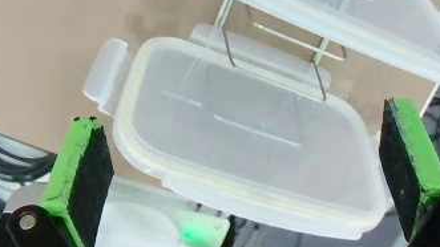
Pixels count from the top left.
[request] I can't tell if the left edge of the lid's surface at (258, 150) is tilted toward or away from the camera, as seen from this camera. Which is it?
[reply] toward
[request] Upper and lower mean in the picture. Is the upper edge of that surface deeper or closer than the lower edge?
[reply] deeper
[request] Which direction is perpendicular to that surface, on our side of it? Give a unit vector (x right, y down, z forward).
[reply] x=0.35, y=-0.72, z=-0.60
